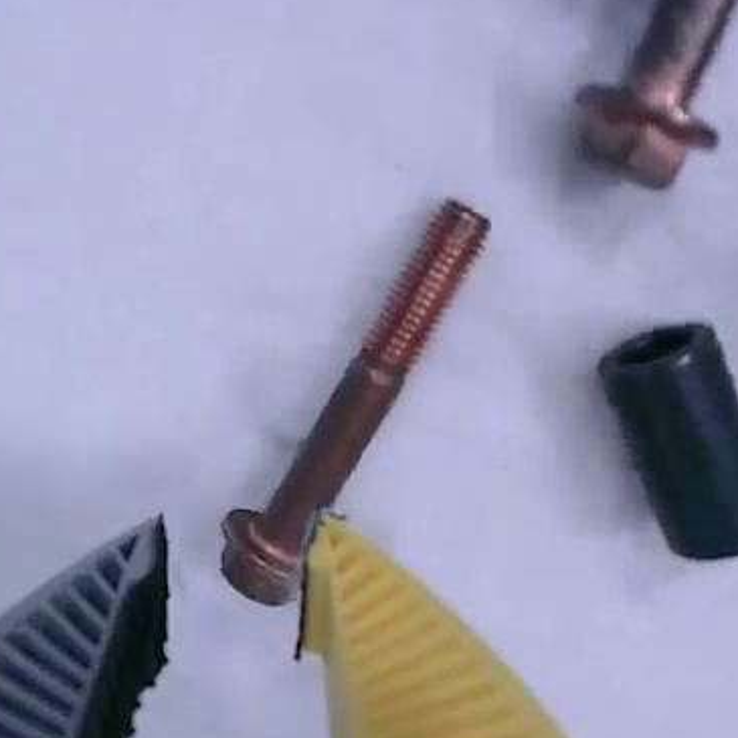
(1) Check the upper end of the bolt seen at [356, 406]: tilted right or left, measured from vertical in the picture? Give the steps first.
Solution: Ends: upper [476, 211]; lower [240, 594]
Result: right
